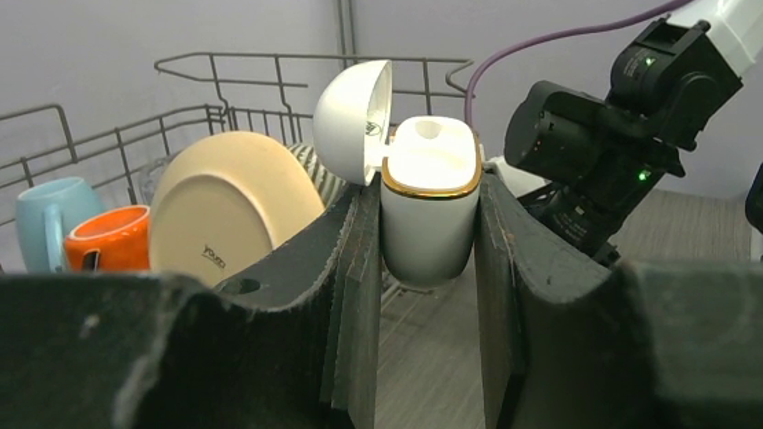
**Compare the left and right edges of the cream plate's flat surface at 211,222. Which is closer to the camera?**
right

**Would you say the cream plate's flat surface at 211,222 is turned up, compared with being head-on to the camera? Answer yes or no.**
no

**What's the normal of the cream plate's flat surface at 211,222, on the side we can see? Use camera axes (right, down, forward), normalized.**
[-0.53, 0.18, -0.83]

